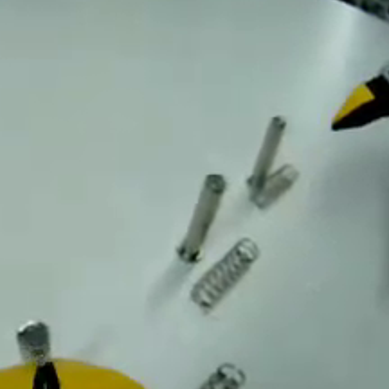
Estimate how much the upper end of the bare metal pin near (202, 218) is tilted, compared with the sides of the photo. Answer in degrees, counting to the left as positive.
-21
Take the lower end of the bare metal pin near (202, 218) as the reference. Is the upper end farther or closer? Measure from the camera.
closer
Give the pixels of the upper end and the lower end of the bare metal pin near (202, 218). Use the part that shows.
(218, 174) and (185, 261)
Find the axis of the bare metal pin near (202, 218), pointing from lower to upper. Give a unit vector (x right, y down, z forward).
(0.24, -0.73, -0.64)
